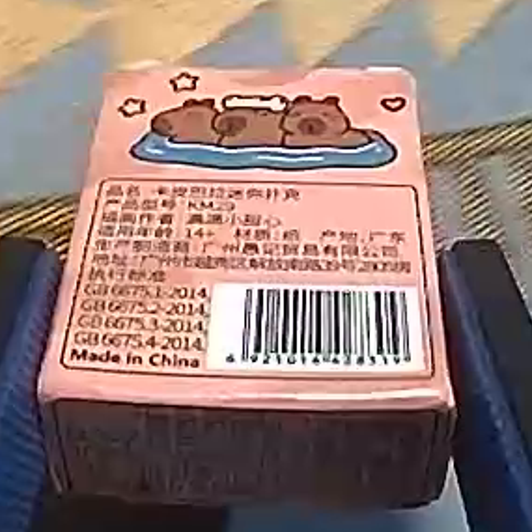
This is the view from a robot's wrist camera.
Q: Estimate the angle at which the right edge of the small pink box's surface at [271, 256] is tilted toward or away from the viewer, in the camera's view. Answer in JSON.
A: {"direction": "toward", "degrees": 3}
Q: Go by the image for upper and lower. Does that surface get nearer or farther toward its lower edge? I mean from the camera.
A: Nearer
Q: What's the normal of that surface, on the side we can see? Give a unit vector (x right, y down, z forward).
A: [-0.03, -0.72, -0.69]
